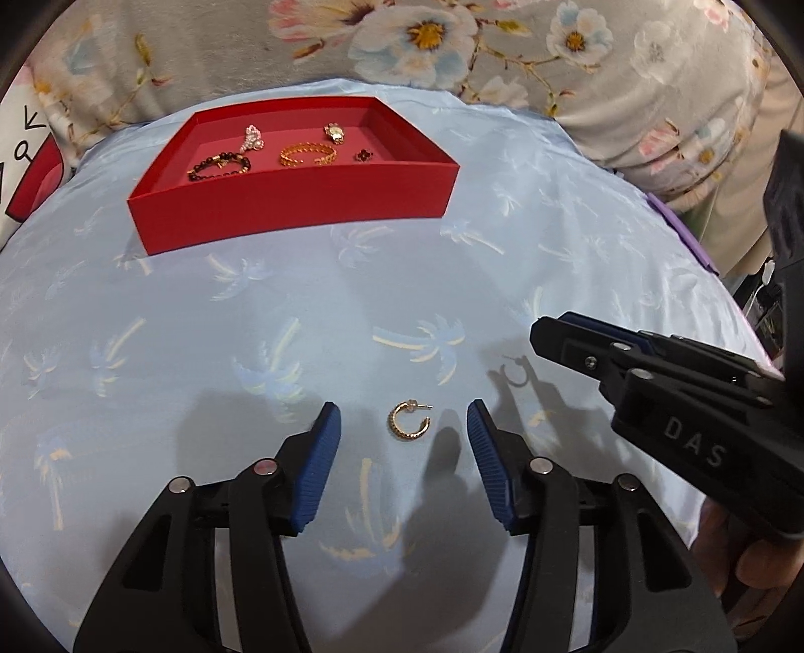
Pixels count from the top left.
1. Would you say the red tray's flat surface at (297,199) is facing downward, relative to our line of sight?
Yes
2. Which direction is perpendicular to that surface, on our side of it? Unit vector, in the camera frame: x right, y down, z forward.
(0.34, 0.79, -0.51)
